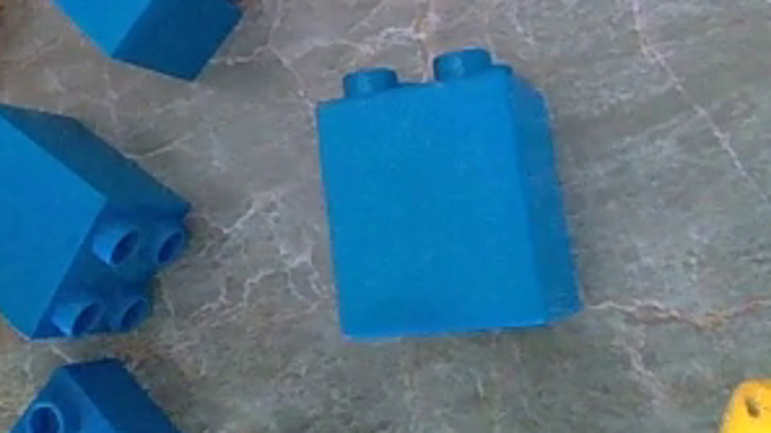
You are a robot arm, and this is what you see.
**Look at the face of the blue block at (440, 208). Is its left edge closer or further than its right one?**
Further.

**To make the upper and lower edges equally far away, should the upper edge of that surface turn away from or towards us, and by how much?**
Turn it towards us by 2 degrees.

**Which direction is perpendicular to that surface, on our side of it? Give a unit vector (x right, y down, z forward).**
(-0.34, -0.03, -0.94)

